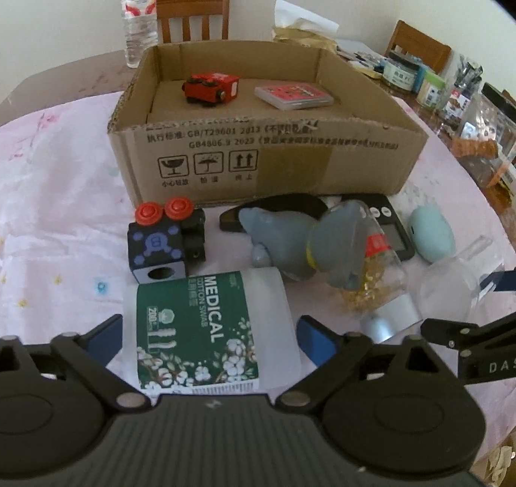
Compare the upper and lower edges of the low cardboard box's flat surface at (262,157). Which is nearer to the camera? upper
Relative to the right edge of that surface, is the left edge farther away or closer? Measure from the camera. closer
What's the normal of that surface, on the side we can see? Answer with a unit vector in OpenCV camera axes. x=0.19, y=0.82, z=-0.54
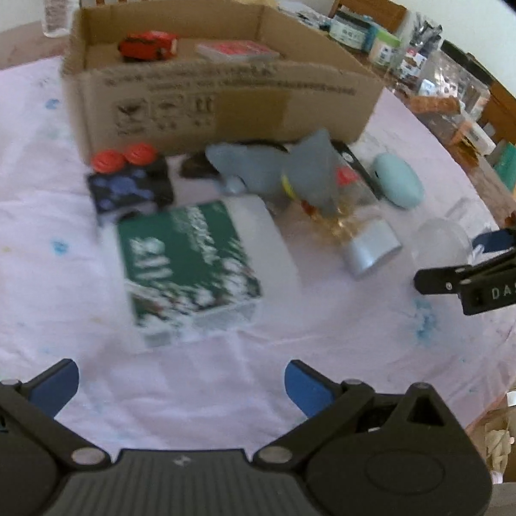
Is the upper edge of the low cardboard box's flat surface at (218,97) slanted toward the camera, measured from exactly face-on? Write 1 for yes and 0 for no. 1
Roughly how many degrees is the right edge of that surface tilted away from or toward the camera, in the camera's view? away by 22°
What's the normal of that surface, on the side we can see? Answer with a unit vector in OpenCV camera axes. x=0.35, y=0.83, z=-0.43
